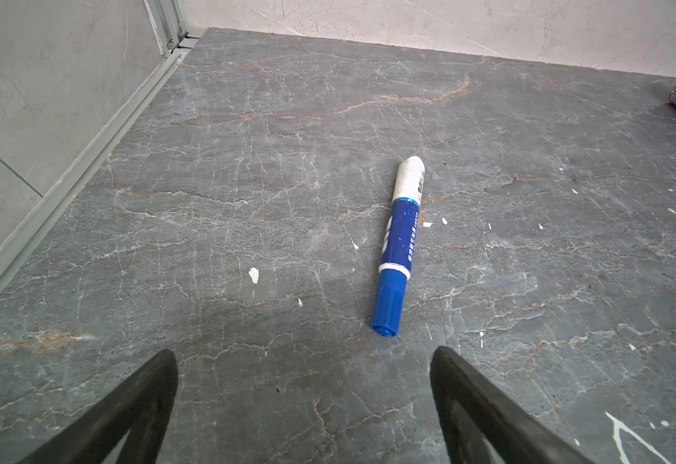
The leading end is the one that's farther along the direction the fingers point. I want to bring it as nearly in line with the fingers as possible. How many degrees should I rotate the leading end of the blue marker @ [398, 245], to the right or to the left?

Turn it 22° left.

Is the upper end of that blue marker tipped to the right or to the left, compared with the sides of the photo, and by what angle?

9° right.

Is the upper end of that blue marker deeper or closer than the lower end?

Deeper.

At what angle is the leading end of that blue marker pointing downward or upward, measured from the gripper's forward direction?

31° up.

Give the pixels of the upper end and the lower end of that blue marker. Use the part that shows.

[412, 155] and [385, 336]

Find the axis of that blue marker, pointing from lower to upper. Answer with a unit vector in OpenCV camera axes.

x=0.26, y=-0.82, z=0.52

